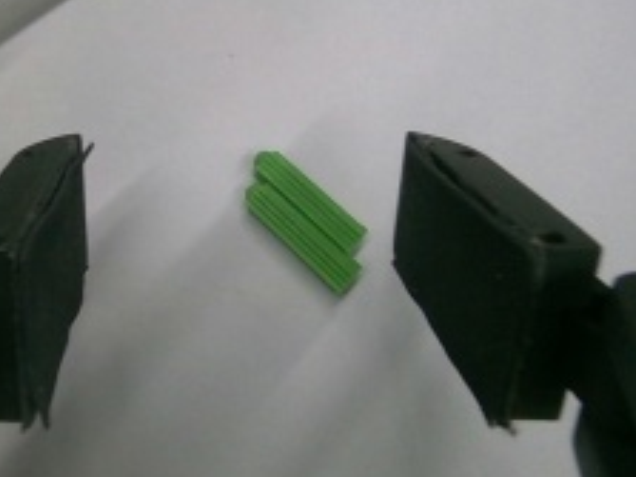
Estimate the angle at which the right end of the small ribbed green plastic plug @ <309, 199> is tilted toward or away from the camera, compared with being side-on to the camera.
Toward by 7 degrees.
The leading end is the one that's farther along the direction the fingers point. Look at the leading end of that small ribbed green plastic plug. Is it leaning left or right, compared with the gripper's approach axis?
Left.
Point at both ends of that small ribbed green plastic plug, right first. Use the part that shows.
<361, 245> and <258, 154>
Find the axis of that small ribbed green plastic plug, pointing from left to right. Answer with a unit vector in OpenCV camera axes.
(0.74, 0.67, -0.07)
